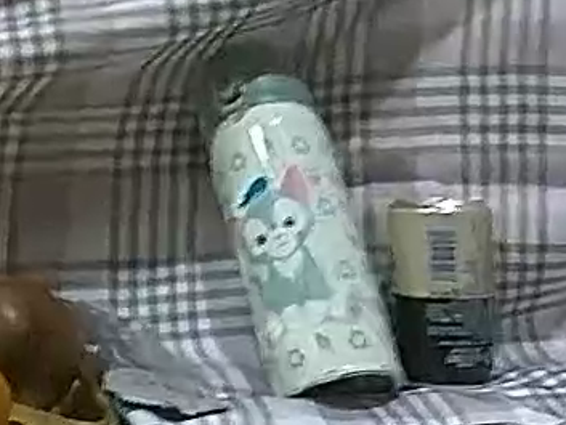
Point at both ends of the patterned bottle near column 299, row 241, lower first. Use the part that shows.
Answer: column 340, row 405 and column 251, row 80
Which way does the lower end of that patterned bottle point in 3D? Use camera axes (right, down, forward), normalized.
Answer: x=0.22, y=0.87, z=-0.44
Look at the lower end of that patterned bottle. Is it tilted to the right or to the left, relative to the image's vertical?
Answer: right
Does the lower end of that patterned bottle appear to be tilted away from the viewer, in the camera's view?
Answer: no
